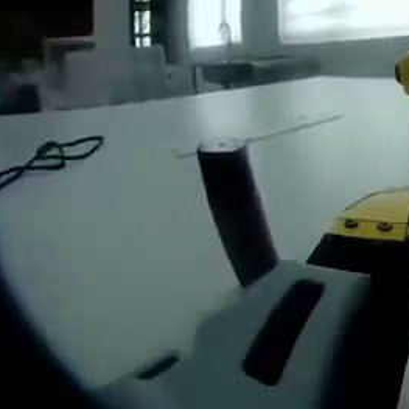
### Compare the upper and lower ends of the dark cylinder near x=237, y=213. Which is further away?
The lower end.

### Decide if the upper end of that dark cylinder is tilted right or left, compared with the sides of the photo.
Left.

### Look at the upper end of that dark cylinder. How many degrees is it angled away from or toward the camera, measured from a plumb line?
1° away from the camera.

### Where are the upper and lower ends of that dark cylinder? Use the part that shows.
x=219, y=140 and x=263, y=282

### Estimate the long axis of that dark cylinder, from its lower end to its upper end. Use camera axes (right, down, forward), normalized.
(-0.24, -0.91, -0.35)

